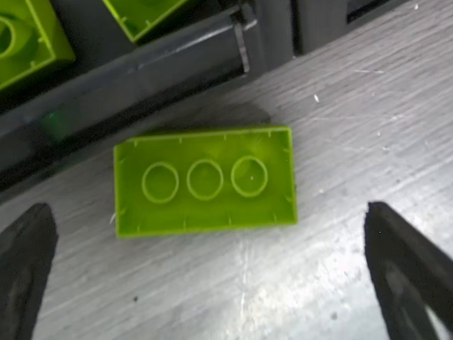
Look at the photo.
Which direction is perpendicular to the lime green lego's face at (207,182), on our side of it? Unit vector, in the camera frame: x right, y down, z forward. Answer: (0.07, 0.23, -0.97)
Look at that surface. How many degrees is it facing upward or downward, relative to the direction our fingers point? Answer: up by 34 deg
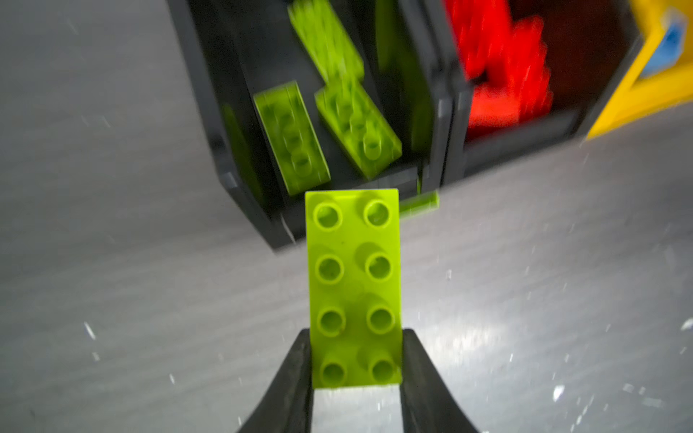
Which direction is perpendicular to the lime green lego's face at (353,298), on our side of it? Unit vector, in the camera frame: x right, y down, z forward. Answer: (0.02, 0.03, -1.00)
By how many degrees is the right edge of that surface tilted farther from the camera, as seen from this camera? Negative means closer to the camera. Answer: 3
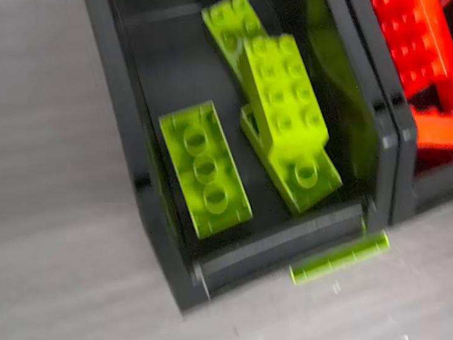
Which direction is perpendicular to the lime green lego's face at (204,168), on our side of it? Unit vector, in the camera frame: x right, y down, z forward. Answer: (0.02, -0.20, -0.98)
